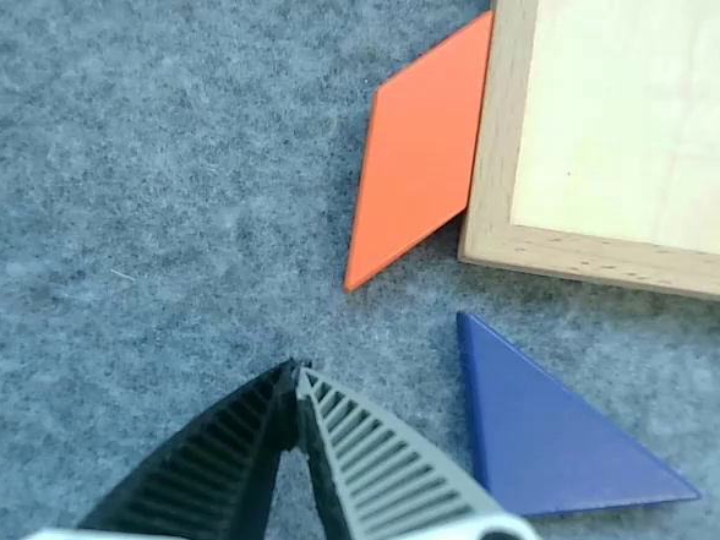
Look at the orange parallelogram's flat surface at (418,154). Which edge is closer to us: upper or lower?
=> The lower edge
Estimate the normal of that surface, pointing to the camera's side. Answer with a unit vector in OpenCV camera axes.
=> (0.04, -0.12, -0.99)
